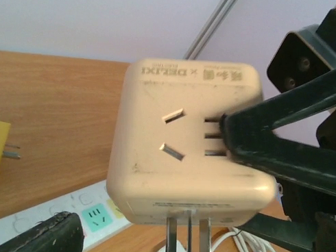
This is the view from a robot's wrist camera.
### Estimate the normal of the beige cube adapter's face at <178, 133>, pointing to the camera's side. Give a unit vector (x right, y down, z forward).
(-0.03, -0.49, -0.87)

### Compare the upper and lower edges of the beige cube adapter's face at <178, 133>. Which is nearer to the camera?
lower

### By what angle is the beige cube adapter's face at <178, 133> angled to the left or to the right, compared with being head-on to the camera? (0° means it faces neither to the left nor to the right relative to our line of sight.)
0 degrees

